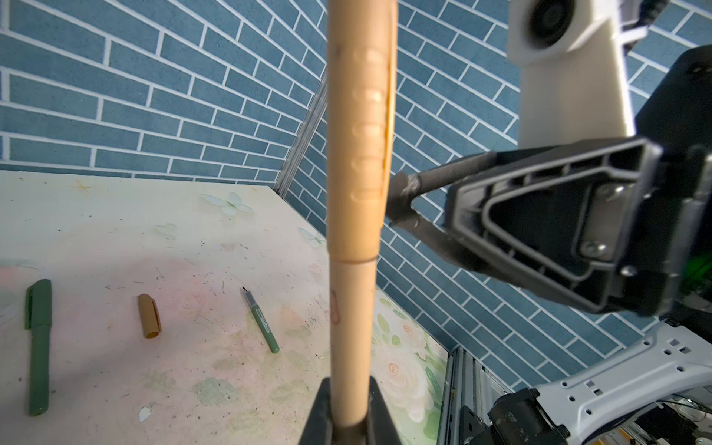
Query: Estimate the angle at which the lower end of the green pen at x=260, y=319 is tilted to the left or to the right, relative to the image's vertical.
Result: 27° right.
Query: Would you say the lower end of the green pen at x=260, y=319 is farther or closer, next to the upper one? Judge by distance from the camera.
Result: Closer.
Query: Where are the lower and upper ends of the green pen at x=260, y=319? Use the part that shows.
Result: x=277, y=352 and x=243, y=286
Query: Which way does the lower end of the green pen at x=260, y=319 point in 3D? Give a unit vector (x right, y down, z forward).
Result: x=0.61, y=0.59, z=-0.52
